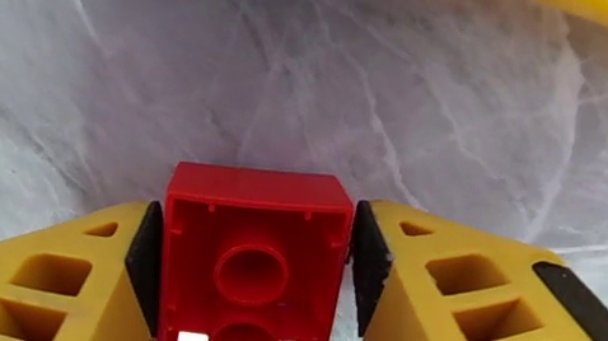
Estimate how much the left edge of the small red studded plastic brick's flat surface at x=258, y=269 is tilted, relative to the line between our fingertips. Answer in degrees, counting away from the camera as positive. -1
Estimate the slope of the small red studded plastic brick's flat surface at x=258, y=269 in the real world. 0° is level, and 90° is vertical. 1°
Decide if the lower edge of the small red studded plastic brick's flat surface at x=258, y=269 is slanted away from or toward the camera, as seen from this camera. away
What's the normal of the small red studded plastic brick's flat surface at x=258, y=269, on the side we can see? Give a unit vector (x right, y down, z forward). (0.10, 0.32, -0.94)
